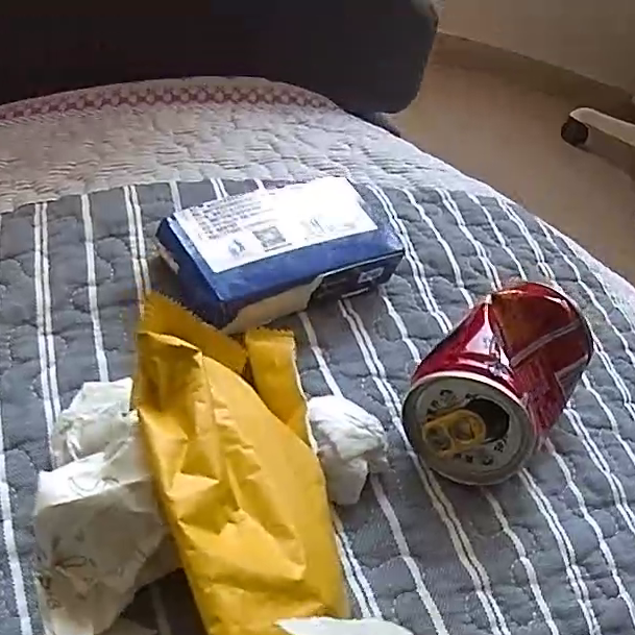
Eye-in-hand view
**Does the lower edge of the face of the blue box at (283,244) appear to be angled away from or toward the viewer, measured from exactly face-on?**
toward the viewer

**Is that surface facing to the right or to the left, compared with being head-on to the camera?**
to the right

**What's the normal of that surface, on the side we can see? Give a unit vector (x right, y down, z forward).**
x=0.25, y=-0.59, z=-0.77

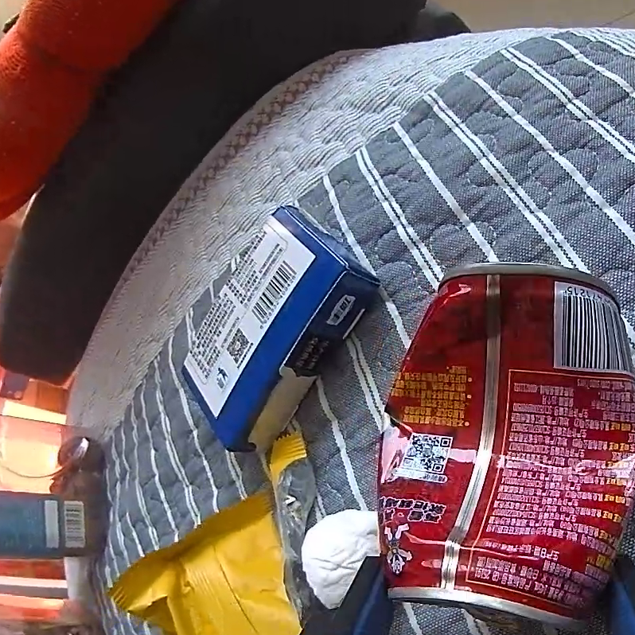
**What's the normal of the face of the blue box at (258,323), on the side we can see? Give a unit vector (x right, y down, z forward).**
x=-0.64, y=-0.22, z=-0.73

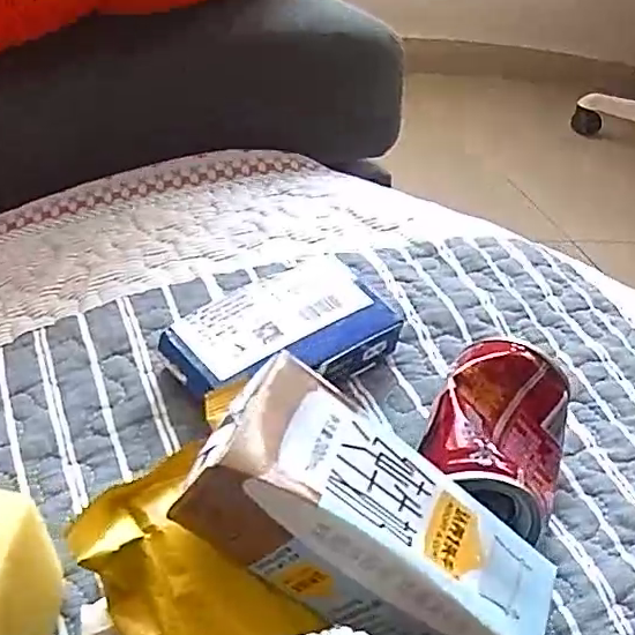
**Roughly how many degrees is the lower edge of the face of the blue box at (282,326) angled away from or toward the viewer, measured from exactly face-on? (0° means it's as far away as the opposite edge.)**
42 degrees toward the viewer

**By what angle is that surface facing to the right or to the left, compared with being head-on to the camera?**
4 degrees to the right

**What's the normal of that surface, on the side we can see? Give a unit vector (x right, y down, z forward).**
x=0.10, y=-0.68, z=-0.73

